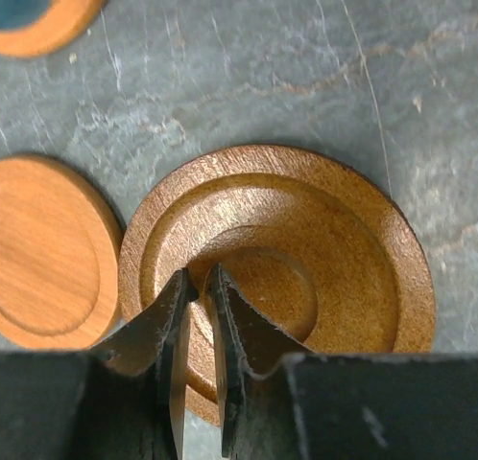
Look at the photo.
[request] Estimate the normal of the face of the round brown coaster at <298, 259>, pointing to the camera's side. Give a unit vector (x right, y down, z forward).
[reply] x=-0.27, y=0.22, z=-0.94
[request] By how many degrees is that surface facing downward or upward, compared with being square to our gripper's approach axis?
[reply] Up by 37 degrees.
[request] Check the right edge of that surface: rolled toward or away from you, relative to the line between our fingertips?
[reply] Toward.
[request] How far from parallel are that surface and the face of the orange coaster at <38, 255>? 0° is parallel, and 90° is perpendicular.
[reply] 1 degree.
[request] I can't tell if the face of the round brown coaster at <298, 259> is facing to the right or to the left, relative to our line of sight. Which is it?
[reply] Left.
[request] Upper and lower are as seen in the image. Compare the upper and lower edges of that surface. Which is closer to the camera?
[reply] Upper.
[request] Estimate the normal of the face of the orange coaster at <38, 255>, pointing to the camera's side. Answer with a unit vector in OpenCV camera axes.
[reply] x=-0.29, y=0.22, z=-0.93
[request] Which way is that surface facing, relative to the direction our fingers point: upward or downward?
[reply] Up.
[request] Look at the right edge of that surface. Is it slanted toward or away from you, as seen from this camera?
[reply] Toward.
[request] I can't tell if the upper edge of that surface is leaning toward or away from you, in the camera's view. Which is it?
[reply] Toward.
